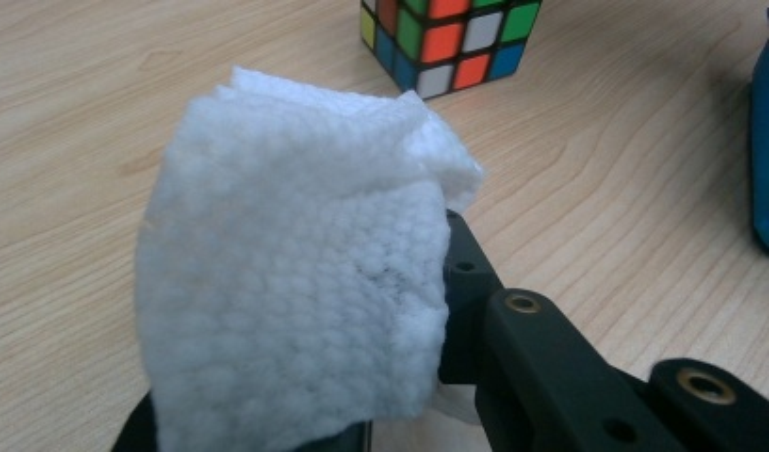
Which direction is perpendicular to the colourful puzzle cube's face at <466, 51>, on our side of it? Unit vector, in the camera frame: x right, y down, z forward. (0.42, 0.78, -0.46)
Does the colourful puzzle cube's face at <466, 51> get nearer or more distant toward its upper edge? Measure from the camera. Nearer.
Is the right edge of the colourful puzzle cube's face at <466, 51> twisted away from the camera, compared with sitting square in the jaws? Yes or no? Yes.
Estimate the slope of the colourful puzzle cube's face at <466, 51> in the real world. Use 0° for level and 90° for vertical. 90°.
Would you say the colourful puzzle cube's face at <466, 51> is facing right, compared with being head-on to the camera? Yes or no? Yes.
